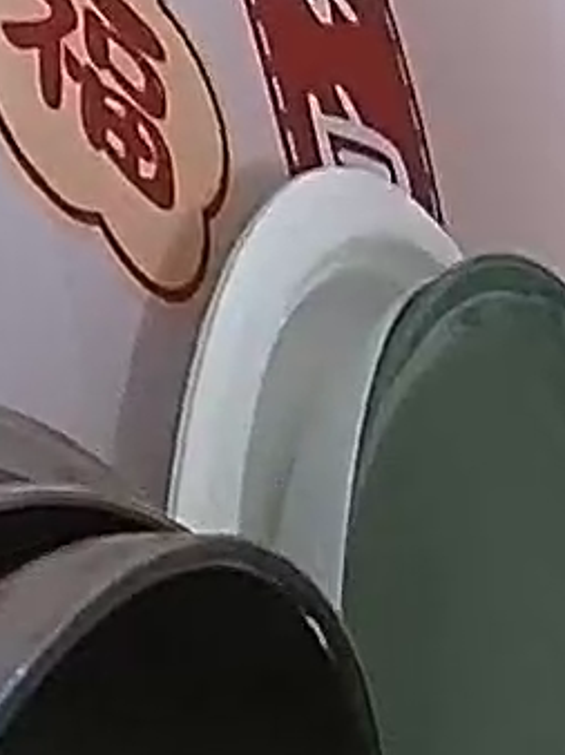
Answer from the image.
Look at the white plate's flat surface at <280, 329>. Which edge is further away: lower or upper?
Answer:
Upper.
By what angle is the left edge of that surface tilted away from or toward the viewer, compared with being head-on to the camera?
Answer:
60° toward.
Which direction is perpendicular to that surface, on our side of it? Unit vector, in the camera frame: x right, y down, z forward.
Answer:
x=0.85, y=-0.20, z=-0.49
